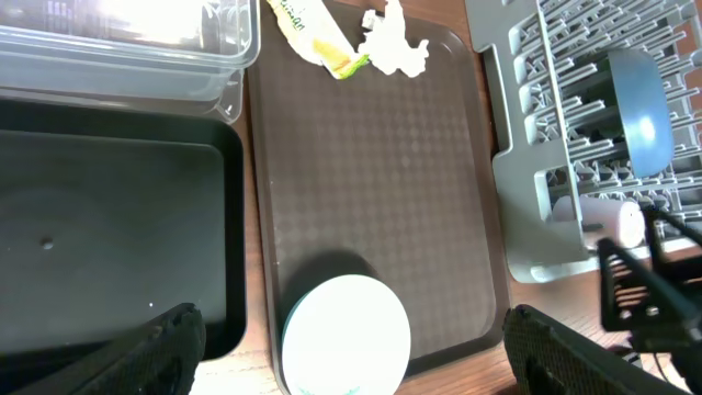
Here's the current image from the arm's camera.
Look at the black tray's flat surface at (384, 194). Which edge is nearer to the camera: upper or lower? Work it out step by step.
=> Normal (right, down, forward): x=0.44, y=-0.16, z=-0.88
Result: The lower edge.
